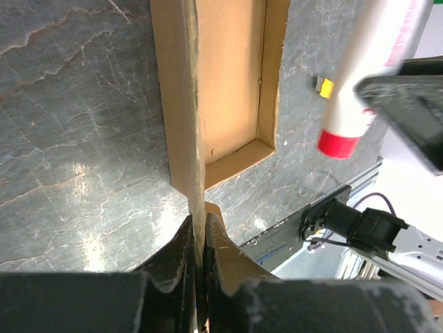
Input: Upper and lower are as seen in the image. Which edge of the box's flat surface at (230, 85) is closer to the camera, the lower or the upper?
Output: upper
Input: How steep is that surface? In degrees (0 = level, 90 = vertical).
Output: 2 degrees
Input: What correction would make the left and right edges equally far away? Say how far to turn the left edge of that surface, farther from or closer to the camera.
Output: turn it farther from the camera by 46 degrees
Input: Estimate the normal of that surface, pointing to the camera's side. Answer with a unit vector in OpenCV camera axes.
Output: [0.68, 0.38, -0.63]
